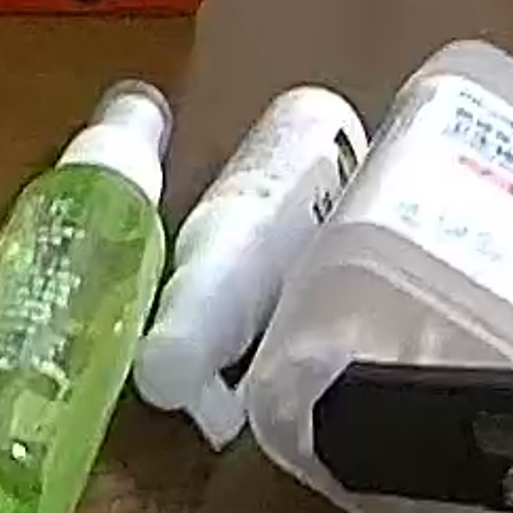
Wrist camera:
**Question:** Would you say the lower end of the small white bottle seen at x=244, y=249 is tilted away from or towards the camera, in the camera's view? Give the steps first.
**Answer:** Ends: lower x=155, y=409; upper x=323, y=86
Axis, upper to lower (right, down, forward): (-0.31, 0.55, -0.77)
Result: towards

